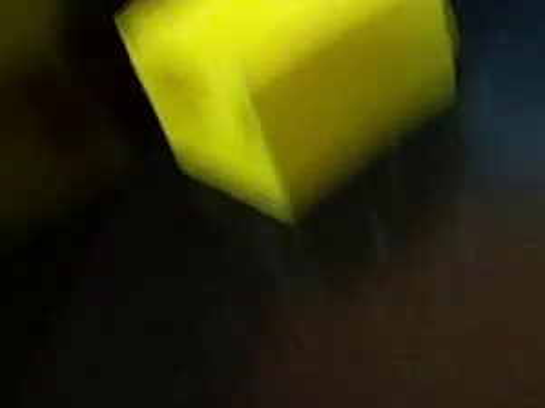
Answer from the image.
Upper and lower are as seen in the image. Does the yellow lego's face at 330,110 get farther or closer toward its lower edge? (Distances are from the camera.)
Farther.
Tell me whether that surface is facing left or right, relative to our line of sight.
Right.
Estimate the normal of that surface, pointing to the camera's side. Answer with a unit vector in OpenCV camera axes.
(0.62, 0.37, -0.69)
